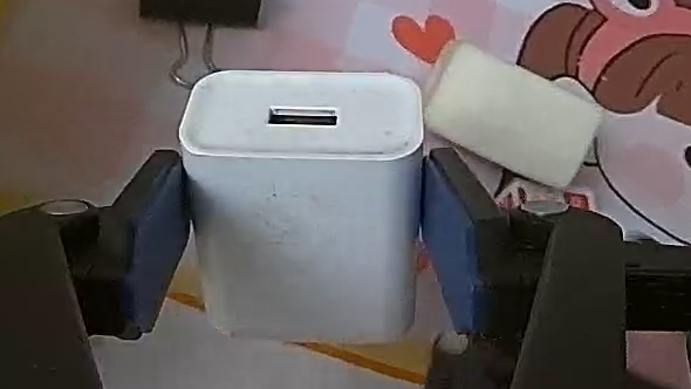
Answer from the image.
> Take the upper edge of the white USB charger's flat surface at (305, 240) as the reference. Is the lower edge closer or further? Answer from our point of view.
Further
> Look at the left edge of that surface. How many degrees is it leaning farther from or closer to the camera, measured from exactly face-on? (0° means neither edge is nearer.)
4 deg farther
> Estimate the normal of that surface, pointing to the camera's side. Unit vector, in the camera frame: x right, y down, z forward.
(-0.01, 0.63, -0.77)
